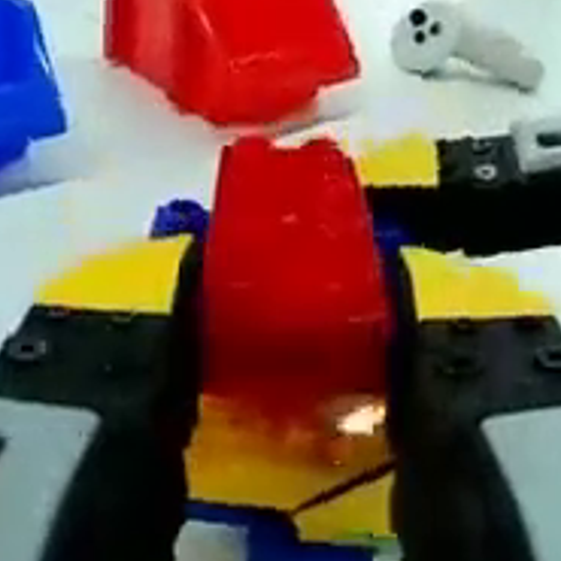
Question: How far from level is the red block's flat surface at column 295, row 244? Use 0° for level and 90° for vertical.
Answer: 11 deg

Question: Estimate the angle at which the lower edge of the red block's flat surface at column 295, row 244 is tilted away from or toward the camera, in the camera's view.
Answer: toward by 53 deg

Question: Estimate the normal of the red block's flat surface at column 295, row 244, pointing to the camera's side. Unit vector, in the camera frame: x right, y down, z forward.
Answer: x=-0.07, y=-0.76, z=-0.64

